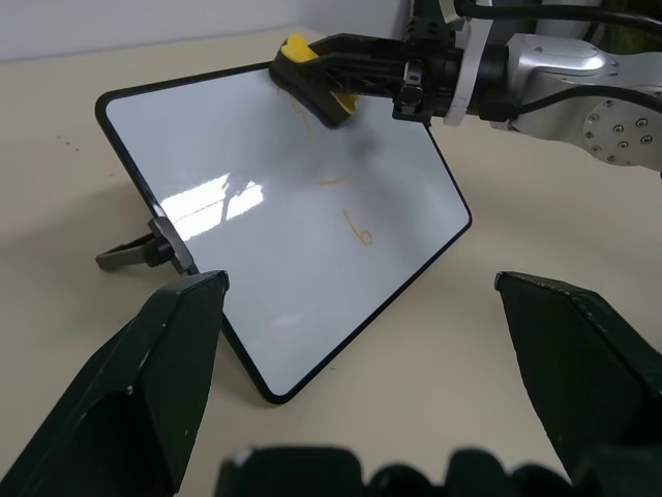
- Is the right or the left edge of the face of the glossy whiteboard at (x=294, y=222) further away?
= Right.
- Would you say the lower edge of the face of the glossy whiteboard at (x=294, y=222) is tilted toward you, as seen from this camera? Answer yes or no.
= Yes.
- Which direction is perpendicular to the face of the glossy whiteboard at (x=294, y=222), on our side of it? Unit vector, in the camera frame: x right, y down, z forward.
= [0.59, -0.22, -0.78]
